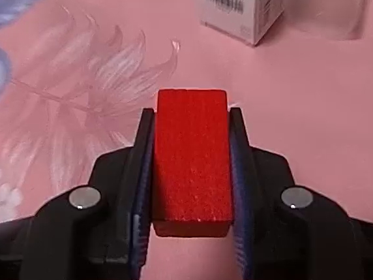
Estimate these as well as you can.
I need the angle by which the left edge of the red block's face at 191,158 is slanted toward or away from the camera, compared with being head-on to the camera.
0 degrees
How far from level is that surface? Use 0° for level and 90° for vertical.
7 degrees
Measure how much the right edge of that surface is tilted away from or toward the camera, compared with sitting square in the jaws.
0 degrees
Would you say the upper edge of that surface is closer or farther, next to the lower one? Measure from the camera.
Farther
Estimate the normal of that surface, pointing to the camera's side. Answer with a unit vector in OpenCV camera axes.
[0.00, -0.39, -0.92]
